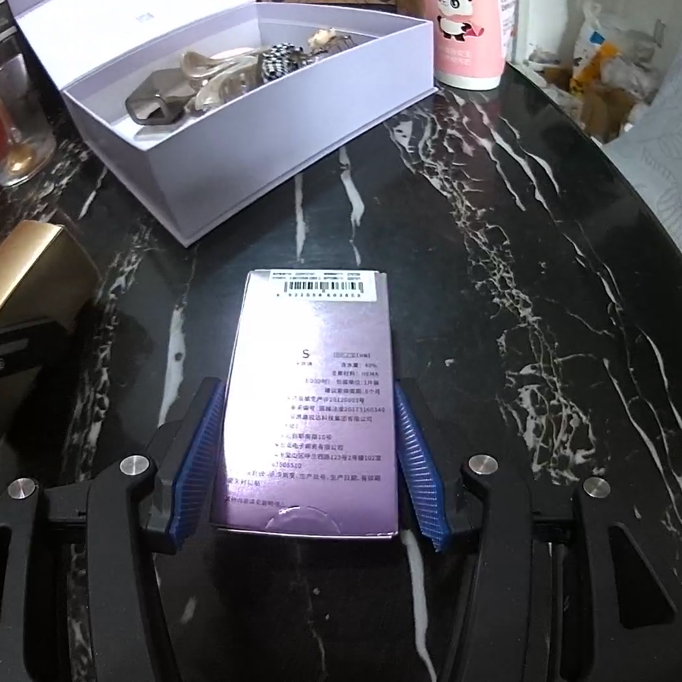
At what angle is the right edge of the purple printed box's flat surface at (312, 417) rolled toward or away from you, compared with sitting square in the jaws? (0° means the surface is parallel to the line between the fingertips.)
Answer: 3° toward
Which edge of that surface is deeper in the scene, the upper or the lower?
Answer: upper
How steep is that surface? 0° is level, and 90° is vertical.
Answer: 5°
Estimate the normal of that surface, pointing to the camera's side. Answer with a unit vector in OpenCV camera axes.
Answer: [0.01, -0.50, -0.86]
